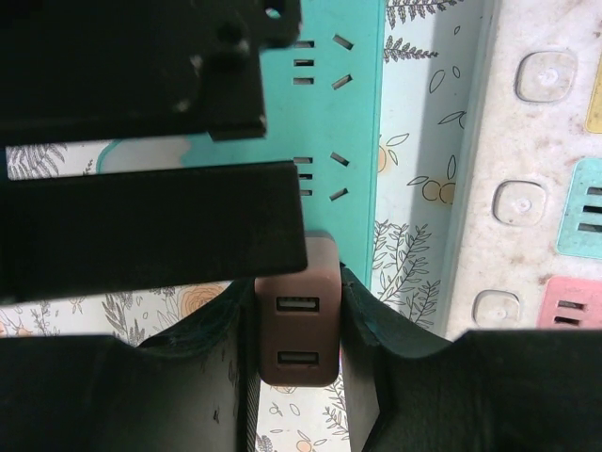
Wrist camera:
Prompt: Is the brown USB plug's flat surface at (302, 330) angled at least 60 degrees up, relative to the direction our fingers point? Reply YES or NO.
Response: NO

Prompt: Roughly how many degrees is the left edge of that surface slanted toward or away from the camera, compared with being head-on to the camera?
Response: 1 degree away from the camera

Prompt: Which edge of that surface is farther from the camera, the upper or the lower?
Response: the lower edge

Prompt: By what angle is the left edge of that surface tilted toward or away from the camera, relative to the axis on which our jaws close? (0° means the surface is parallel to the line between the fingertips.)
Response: 0 degrees

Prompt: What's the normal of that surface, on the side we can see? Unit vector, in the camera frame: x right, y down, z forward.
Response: [-0.02, 0.21, -0.98]

